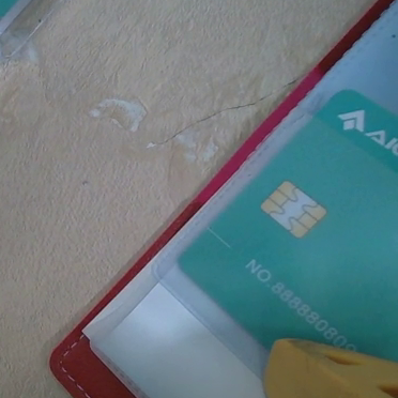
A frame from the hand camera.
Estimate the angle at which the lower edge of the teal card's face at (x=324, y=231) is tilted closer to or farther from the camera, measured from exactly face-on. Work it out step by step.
Normal (right, down, forward): [-0.07, -0.12, -0.99]
Result: Closer by 3°.
